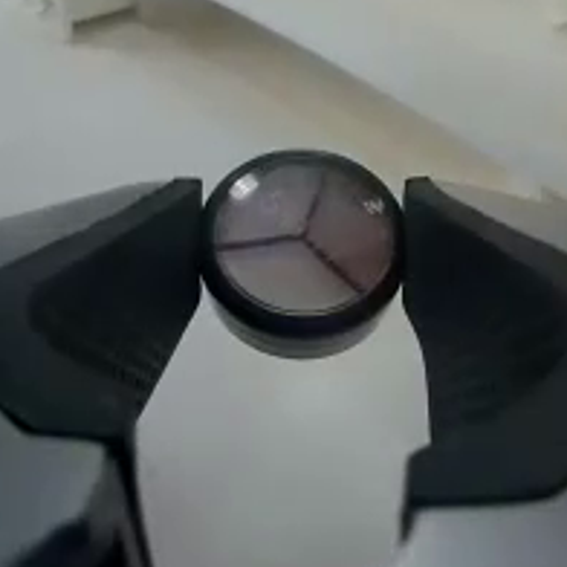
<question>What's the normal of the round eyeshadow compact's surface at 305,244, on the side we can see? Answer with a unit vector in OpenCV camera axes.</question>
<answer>(-0.06, 0.18, -0.98)</answer>
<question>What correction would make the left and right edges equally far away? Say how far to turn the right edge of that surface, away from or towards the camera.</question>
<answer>turn it away from the camera by 1°</answer>
